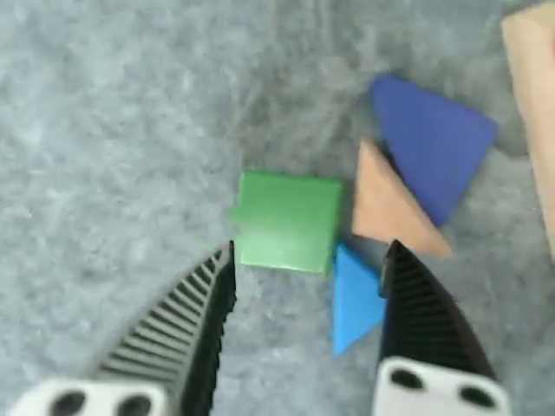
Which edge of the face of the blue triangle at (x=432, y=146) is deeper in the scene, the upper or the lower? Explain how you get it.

Normal (right, down, forward): [-0.04, 0.32, -0.95]
Result: Lower

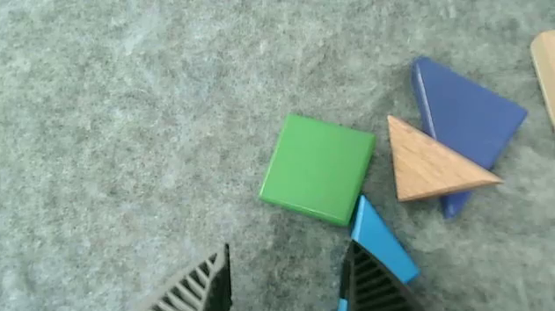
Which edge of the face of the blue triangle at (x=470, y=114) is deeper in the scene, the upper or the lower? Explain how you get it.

Normal (right, down, forward): [-0.07, -0.29, -0.95]
Result: Upper

